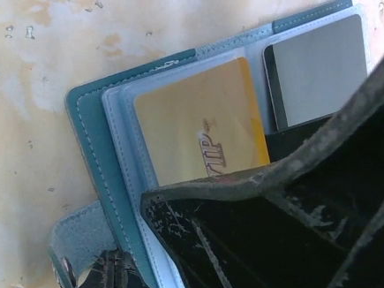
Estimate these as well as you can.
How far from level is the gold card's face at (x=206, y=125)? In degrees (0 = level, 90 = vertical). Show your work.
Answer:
Normal (right, down, forward): x=0.50, y=-0.06, z=-0.86
Up: x=0.59, y=-0.01, z=-0.81
Result: 6 degrees
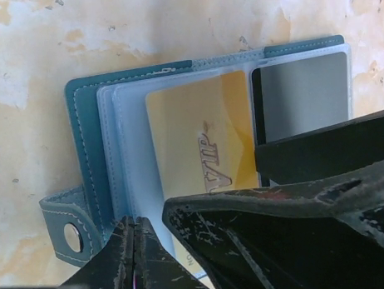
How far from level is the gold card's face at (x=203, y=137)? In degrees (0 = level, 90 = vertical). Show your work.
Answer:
Normal (right, down, forward): x=0.57, y=0.05, z=-0.82
Up: x=0.55, y=0.06, z=-0.83
Result: 2 degrees
